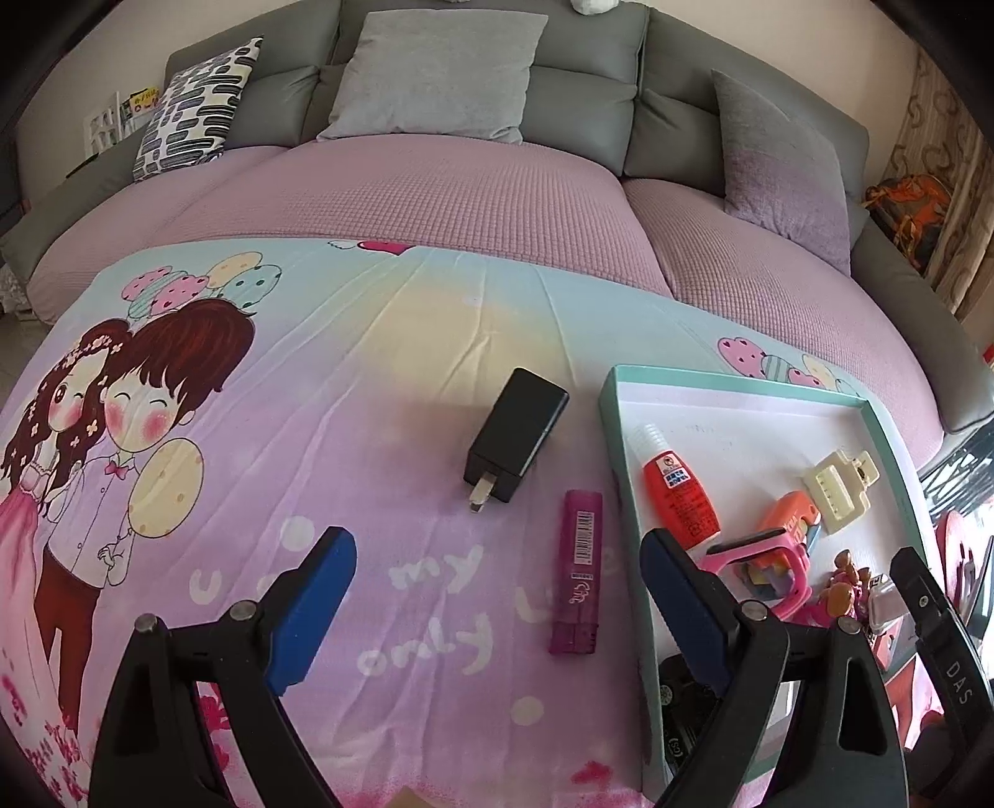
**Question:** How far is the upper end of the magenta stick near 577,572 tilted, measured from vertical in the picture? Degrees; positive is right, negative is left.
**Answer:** 3

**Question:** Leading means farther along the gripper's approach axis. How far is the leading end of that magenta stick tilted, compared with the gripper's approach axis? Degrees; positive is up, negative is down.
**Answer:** 42

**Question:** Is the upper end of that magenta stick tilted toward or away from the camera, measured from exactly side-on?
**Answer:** Away

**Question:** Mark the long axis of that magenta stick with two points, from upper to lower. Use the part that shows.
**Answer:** 580,490 and 572,655

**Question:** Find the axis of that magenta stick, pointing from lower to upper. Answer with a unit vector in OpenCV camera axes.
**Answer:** (0.11, -0.80, 0.60)

